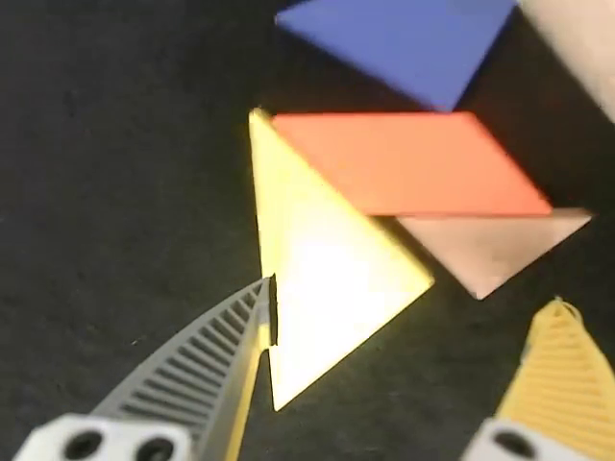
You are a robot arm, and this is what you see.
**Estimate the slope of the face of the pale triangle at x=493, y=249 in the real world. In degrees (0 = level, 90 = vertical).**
6 deg.

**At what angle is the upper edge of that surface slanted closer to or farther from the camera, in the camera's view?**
Closer by 29 deg.

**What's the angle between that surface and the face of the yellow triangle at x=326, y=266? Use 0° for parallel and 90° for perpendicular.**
13 deg.

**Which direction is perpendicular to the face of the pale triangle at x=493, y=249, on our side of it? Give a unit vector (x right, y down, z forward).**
(-0.15, 0.44, -0.89)

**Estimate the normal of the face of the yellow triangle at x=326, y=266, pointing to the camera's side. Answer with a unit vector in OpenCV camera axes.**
(0.01, 0.28, -0.96)

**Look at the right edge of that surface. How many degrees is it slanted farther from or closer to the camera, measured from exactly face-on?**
Farther by 3 deg.

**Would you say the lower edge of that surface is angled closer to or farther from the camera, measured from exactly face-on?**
Farther.

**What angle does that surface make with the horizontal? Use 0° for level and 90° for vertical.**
8 deg.

